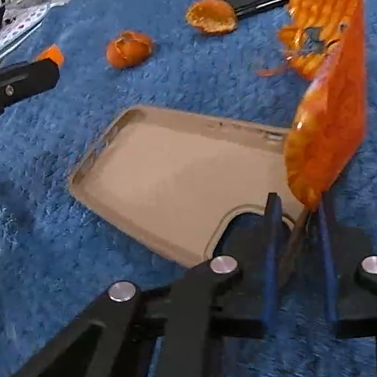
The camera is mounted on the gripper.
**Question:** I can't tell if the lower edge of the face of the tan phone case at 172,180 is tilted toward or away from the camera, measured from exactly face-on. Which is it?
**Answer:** Toward

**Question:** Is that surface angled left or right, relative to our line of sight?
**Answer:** Left

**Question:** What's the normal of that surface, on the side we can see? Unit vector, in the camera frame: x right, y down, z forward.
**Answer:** [-0.41, -0.52, -0.75]

